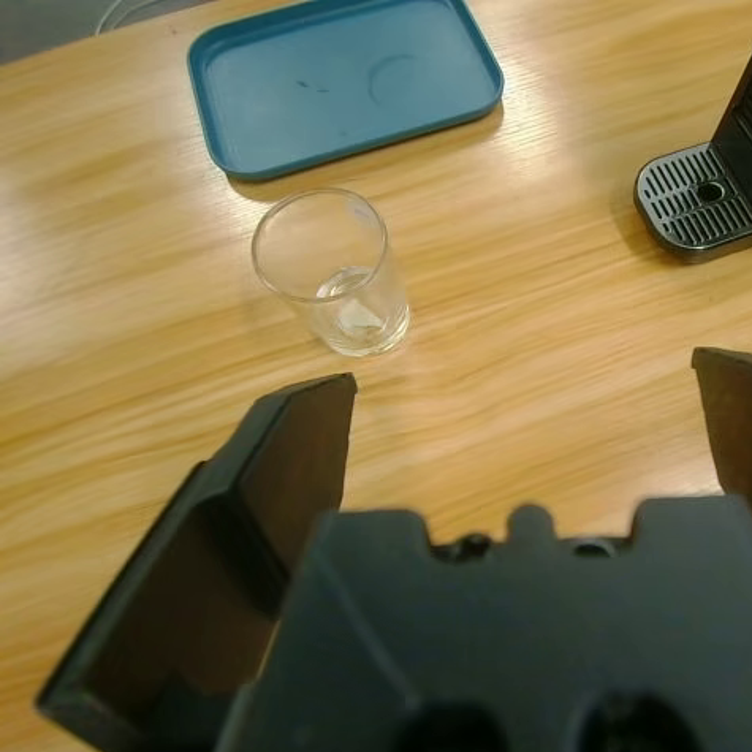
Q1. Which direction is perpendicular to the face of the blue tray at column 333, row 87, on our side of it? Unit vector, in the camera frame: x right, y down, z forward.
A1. (-0.24, -0.34, -0.91)

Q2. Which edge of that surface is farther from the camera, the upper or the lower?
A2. the upper edge

